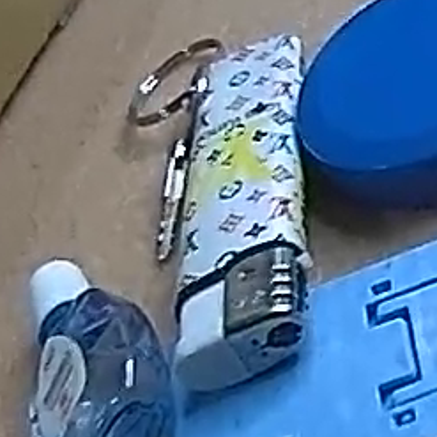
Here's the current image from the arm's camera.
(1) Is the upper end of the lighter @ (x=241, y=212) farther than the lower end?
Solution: Yes.
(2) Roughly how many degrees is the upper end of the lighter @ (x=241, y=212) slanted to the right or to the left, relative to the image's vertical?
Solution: 2 degrees right.
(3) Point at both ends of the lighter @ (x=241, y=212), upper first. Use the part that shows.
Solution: (x=252, y=32) and (x=242, y=392)
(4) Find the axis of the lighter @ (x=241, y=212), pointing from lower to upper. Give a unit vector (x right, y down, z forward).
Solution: [0.01, -0.65, 0.76]
